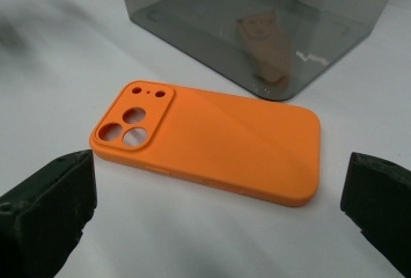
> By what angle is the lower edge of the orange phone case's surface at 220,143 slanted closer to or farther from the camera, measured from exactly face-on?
closer by 35 degrees
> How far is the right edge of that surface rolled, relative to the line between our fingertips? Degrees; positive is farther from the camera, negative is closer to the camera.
-4
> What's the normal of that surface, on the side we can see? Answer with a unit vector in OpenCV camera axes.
[-0.01, -0.59, -0.81]
